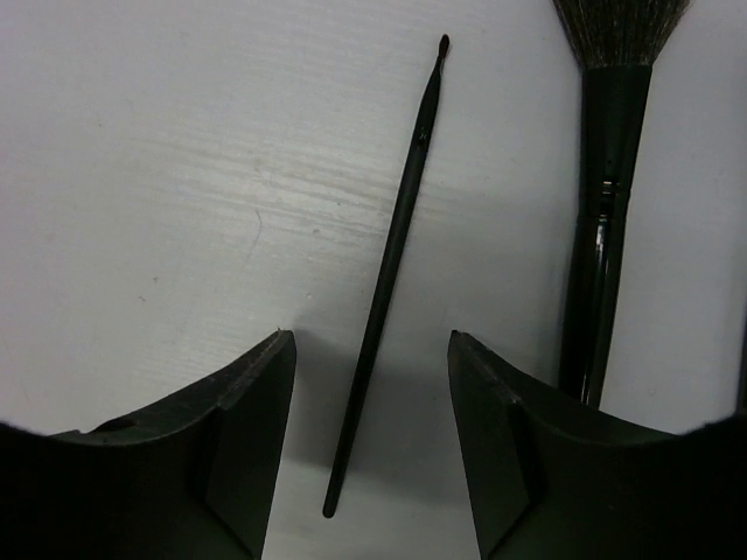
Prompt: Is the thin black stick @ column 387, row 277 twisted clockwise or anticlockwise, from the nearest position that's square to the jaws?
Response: clockwise

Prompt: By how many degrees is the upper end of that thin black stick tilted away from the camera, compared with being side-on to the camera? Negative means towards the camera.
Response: -5

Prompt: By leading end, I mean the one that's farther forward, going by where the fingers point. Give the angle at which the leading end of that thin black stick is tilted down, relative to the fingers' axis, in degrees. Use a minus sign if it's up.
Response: -46

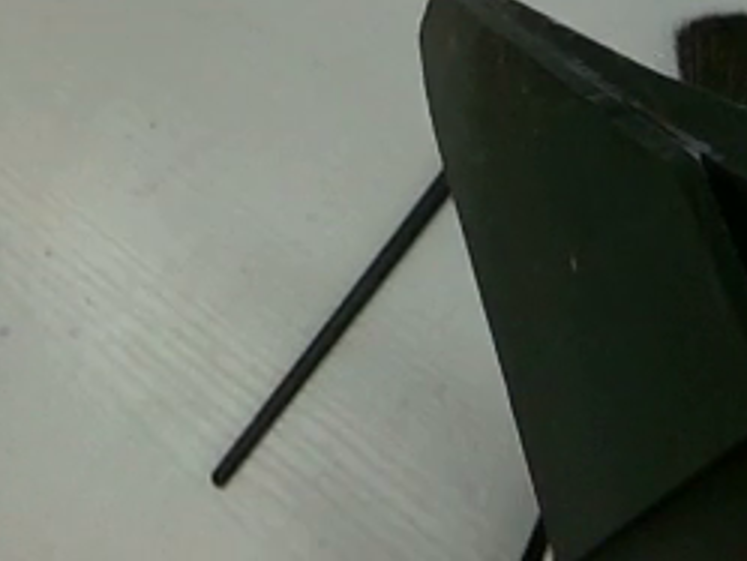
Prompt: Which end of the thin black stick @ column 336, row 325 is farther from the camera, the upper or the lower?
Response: upper

